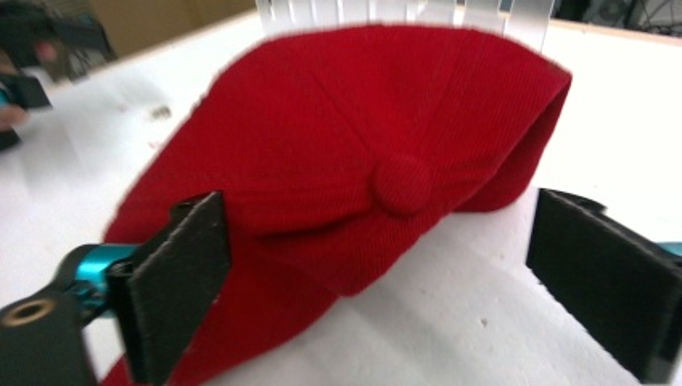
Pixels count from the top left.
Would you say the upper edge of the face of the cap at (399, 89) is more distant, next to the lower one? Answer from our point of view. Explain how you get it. Normal (right, down, forward): [-0.06, -0.38, -0.92]
Result: Yes.
